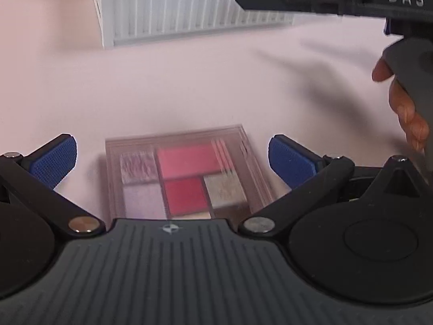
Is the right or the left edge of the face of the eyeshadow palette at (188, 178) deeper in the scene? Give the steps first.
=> Normal (right, down, forward): x=0.19, y=-0.54, z=-0.82
Result: the right edge
